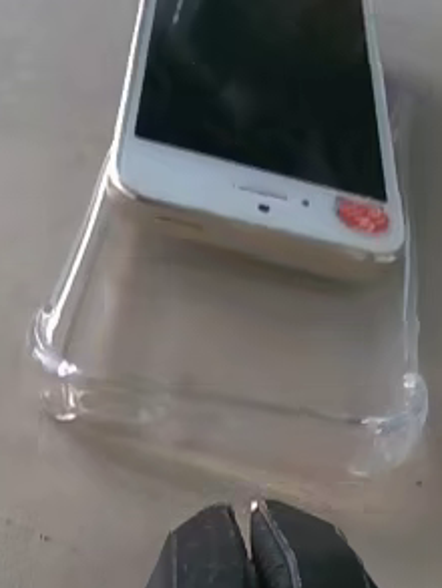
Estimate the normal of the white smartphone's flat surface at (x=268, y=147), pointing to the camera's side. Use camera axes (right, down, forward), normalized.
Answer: x=0.25, y=-0.69, z=-0.68
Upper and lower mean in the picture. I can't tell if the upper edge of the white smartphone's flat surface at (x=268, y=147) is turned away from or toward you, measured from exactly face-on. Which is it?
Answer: Away
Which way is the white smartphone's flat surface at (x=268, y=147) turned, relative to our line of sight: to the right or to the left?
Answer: Right
